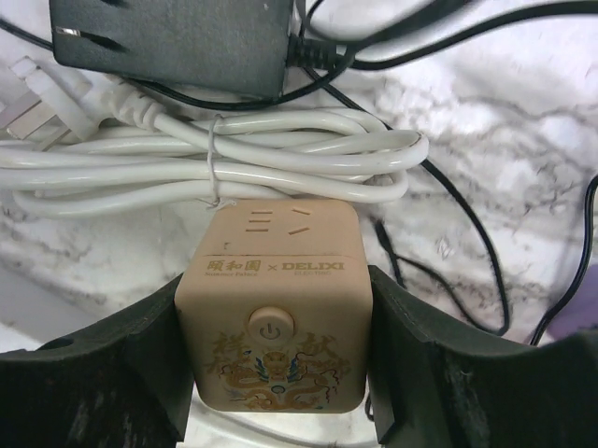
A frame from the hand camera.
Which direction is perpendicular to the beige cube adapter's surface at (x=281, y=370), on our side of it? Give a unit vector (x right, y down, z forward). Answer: (-0.01, 0.42, -0.91)
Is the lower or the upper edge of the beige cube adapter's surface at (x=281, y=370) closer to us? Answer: the upper edge
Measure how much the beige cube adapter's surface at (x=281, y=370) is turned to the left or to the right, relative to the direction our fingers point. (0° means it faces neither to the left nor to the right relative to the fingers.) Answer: 0°
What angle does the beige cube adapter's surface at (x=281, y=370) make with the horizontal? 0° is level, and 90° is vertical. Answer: 4°
